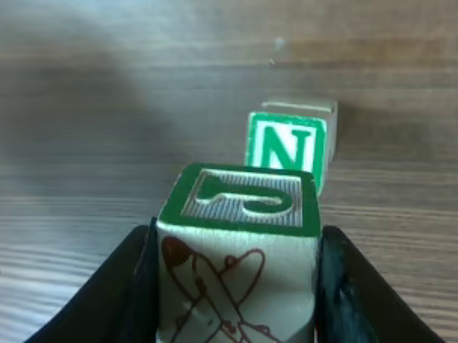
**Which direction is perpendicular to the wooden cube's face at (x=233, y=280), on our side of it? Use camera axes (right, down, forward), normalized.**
(-0.09, 0.37, -0.92)

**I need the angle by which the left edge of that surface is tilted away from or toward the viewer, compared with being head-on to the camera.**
Away from the viewer by 6°

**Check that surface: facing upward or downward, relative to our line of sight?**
Downward

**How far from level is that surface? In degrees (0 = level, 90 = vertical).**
14°

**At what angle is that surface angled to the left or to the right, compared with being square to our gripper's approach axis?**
To the left by 4°

